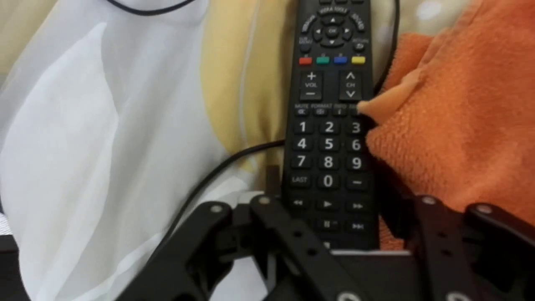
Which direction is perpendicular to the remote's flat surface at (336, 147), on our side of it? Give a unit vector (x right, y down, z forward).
(-0.13, -0.30, -0.95)
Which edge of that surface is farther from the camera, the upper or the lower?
upper
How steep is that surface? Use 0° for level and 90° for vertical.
7 degrees
